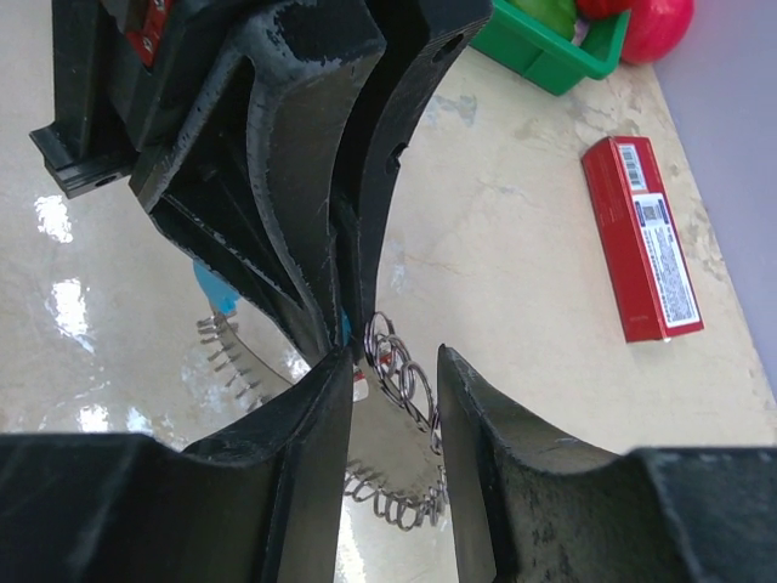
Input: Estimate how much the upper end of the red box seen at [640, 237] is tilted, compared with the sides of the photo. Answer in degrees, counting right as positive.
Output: -12
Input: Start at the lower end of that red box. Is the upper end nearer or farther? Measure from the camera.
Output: Farther
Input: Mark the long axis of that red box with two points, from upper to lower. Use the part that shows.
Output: [617, 134] and [661, 340]
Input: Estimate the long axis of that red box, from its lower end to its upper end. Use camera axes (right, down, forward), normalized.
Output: x=-0.14, y=-0.98, z=0.15
